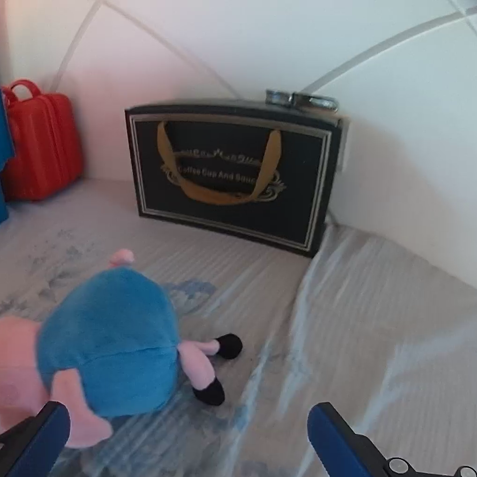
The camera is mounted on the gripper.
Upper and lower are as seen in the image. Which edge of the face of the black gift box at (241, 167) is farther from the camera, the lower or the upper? Lower.
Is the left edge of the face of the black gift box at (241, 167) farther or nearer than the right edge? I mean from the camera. Farther.
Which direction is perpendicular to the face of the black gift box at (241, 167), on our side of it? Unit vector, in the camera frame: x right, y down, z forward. x=-0.27, y=0.44, z=-0.86
